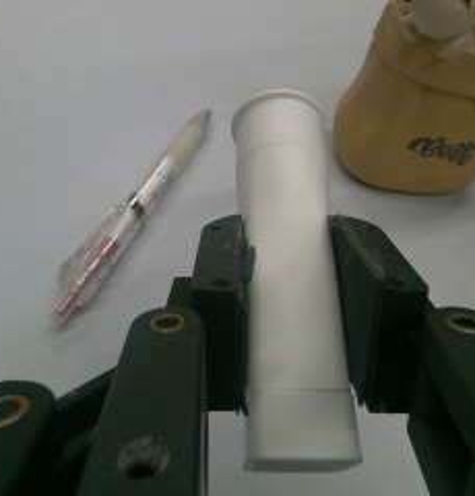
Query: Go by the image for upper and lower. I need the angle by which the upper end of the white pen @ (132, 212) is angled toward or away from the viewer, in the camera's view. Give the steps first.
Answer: Ends: upper (211, 111); lower (50, 317)
Axis, lower to upper (right, down, forward): (0.33, -0.68, 0.66)
Result: away by 41°
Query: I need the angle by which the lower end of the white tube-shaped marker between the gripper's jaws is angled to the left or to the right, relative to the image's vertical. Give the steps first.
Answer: Ends: lower (301, 470); upper (284, 90)
Result: right by 2°
